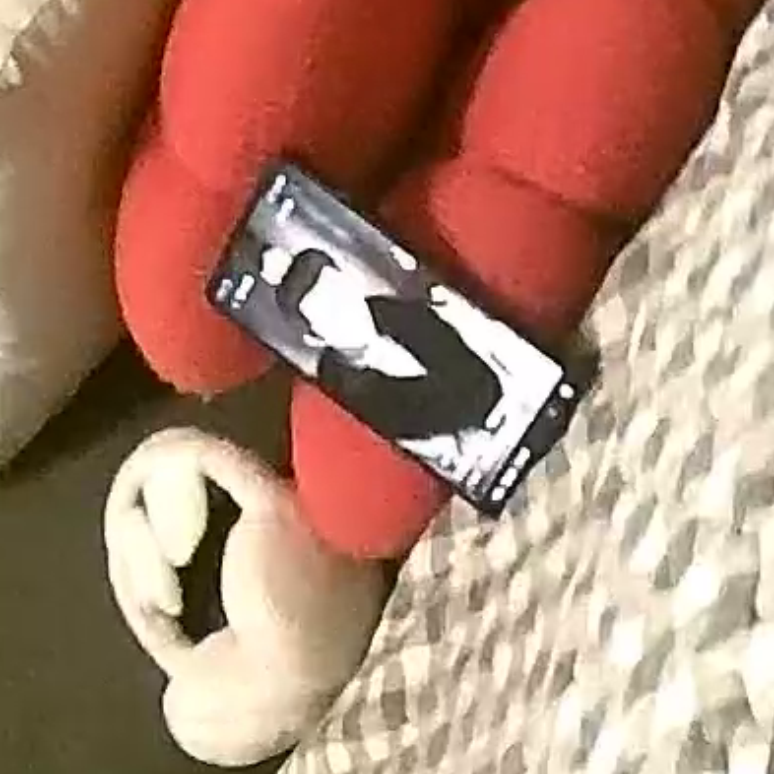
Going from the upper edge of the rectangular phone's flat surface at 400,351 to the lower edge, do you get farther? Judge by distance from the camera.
Yep
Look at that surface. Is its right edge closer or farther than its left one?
Closer
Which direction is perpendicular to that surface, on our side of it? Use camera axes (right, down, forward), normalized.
[-0.41, 0.26, -0.88]
